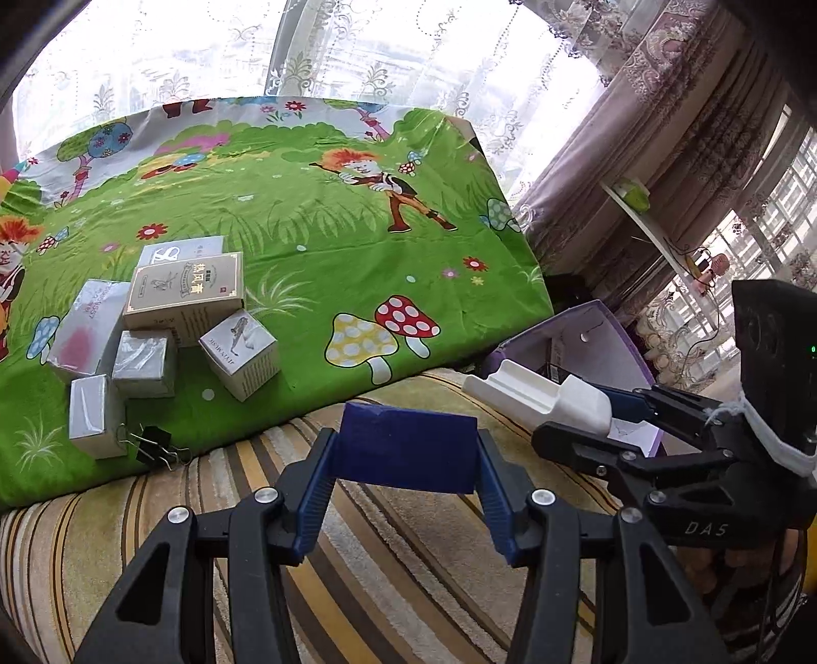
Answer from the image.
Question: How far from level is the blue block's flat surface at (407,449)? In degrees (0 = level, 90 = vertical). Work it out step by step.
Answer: Normal (right, down, forward): (-0.01, -0.31, -0.95)
Up: (0.33, -0.57, -0.75)
Result: 27 degrees

